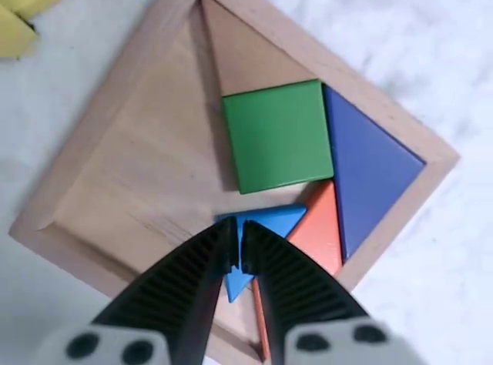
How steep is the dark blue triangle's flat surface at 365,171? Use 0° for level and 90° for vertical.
1 degree
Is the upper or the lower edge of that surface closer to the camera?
upper
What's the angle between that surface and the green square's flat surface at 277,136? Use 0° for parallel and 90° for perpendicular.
1 degree
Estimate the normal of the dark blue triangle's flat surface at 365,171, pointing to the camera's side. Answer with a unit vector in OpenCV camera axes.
x=0.05, y=0.19, z=-0.98
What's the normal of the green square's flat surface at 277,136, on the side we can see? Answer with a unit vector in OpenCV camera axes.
x=0.03, y=0.18, z=-0.98
